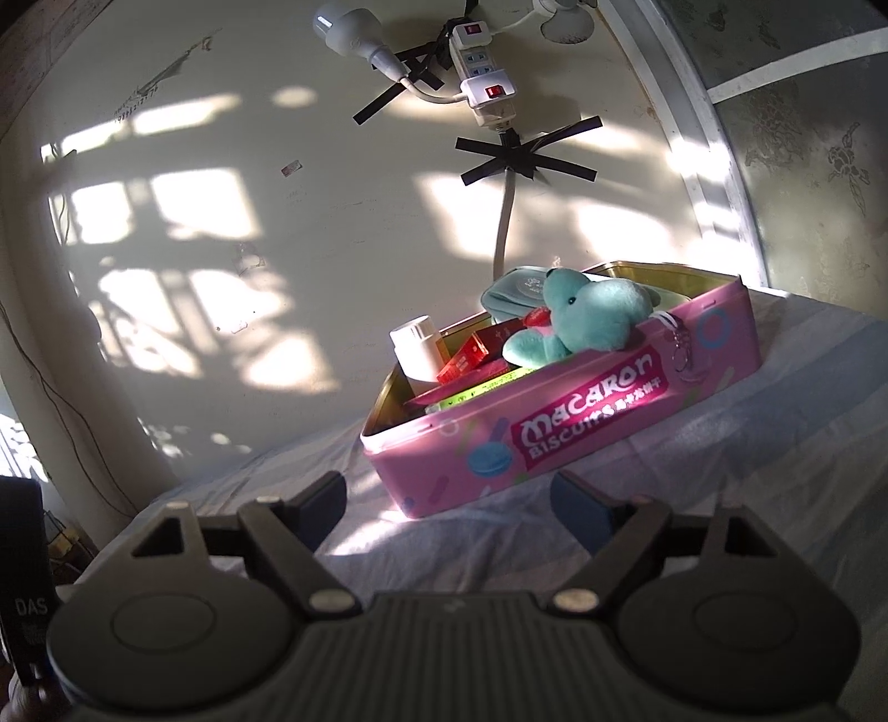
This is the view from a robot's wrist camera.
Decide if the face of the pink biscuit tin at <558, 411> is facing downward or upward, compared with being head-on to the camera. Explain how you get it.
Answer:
Normal (right, down, forward): [-0.03, 0.26, -0.96]
Result: down
